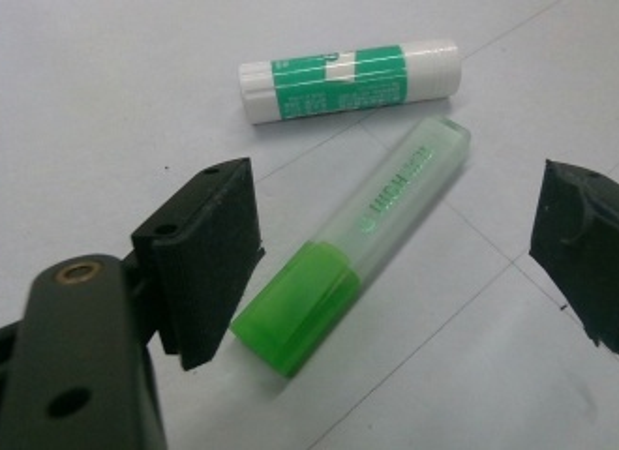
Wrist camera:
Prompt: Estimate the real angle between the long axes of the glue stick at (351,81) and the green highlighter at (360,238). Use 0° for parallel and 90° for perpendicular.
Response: 41 degrees.

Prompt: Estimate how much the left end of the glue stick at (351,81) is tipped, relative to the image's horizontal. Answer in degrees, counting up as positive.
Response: -8

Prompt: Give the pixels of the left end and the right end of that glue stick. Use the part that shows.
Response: (241,97) and (461,67)

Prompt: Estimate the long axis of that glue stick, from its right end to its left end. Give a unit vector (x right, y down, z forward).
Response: (-0.98, 0.18, 0.01)

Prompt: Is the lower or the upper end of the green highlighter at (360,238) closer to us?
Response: The lower end.

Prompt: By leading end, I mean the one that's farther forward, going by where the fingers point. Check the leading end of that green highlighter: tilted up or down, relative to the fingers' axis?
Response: Up.

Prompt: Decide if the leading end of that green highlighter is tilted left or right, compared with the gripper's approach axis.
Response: Right.

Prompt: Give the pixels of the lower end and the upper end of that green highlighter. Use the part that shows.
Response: (260,357) and (457,123)

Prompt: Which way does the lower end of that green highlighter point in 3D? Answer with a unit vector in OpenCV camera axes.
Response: (-0.64, 0.70, -0.31)

